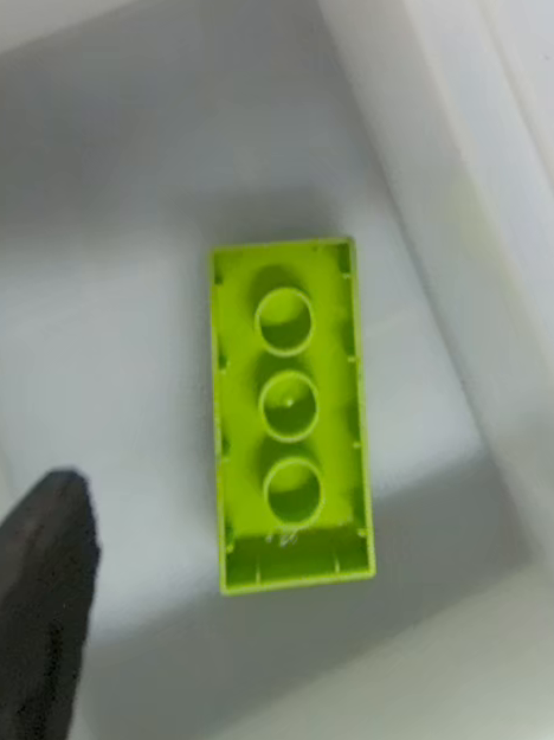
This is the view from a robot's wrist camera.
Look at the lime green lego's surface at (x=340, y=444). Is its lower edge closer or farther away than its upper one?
Farther away
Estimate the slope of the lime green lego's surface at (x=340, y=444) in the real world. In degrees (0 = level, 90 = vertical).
2°
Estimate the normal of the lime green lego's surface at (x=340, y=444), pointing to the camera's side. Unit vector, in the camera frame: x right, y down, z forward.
[0.06, 0.17, -0.98]
